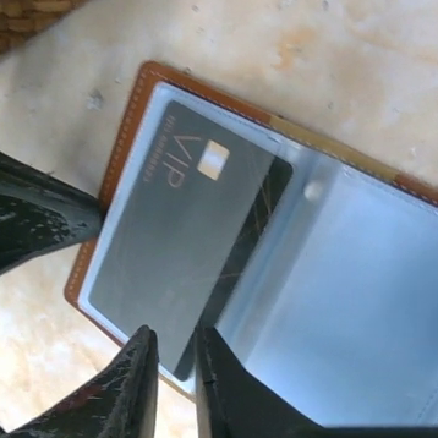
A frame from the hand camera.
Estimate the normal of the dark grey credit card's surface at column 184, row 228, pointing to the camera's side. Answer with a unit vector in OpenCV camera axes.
[-0.50, -0.02, -0.87]

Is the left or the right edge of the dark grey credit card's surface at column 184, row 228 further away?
The left edge.

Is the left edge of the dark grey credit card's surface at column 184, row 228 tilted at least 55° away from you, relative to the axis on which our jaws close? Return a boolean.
False

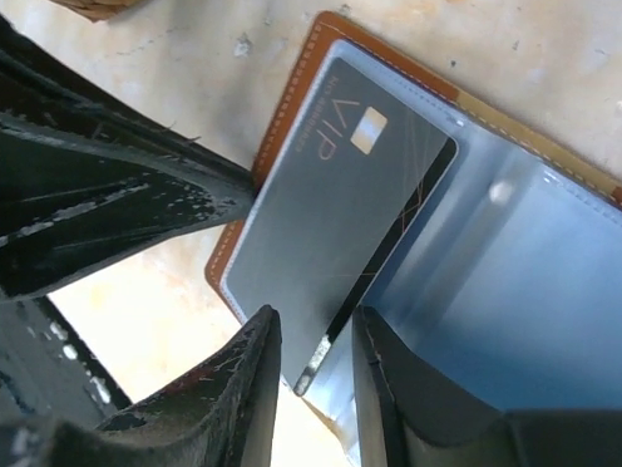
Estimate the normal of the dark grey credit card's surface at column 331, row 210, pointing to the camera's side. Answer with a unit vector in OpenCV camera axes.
[-0.71, -0.03, -0.71]

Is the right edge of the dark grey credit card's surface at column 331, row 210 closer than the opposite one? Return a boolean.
True

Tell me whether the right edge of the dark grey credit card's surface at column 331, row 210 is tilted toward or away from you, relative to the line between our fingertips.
Toward me.

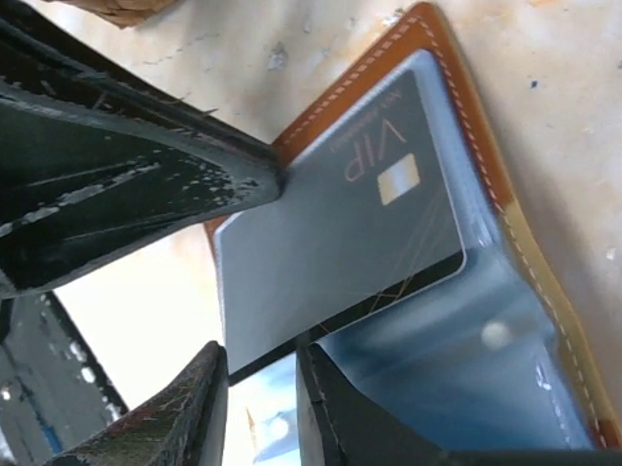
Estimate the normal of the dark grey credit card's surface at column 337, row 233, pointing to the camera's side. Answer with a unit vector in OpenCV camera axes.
[-0.73, -0.26, -0.64]

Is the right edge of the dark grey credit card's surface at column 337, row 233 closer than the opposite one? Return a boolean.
True

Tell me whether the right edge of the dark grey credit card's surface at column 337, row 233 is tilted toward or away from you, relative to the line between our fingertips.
Toward me.

